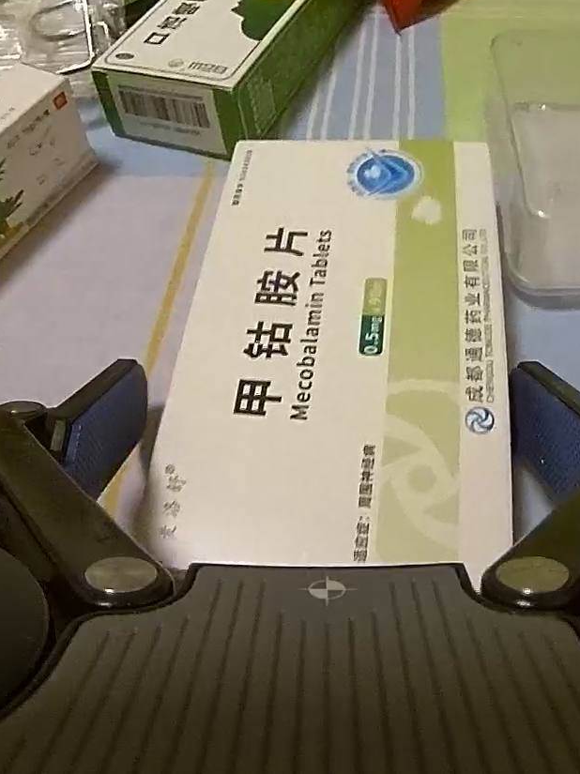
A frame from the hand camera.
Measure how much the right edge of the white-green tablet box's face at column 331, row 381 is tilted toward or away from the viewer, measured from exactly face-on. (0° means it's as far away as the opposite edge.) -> 4 degrees toward
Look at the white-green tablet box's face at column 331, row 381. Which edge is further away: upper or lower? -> upper
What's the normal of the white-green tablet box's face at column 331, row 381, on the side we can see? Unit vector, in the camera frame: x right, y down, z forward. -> x=-0.11, y=-0.48, z=-0.87
